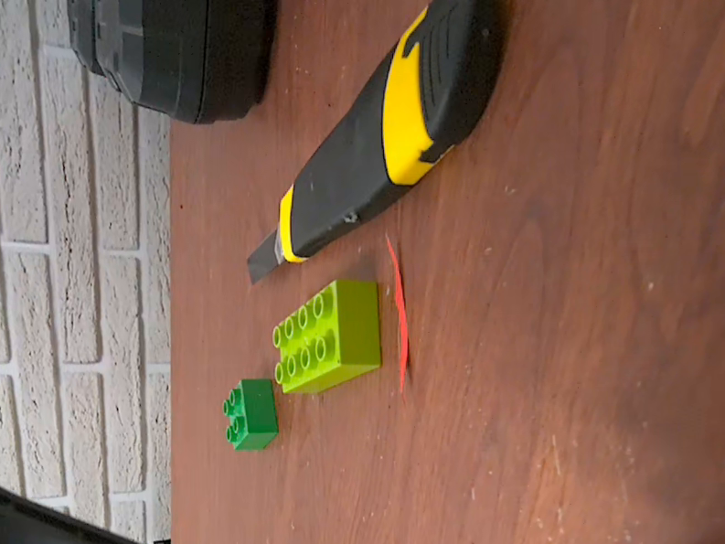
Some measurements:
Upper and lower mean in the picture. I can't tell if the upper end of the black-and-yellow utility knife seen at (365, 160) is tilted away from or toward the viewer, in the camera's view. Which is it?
Toward.
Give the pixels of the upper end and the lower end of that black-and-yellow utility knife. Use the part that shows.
(506, 17) and (249, 278)
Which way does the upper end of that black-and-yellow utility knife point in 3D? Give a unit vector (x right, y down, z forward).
(0.49, -0.29, -0.82)
